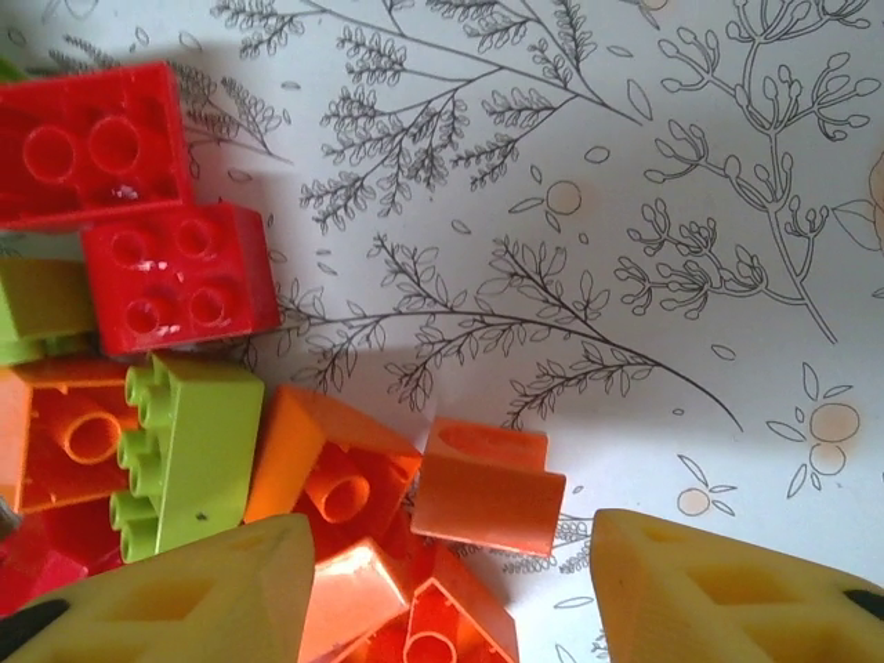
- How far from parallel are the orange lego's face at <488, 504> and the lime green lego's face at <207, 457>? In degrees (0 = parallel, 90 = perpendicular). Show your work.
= Normal (right, down, forward): [-0.04, 0.01, -1.00]
Other normal: [0.64, 0.22, -0.74]
Result: 45°.
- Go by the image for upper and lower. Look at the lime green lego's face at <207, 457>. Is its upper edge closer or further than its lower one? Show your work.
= Normal (right, down, forward): [0.64, 0.22, -0.74]
Result: Closer.
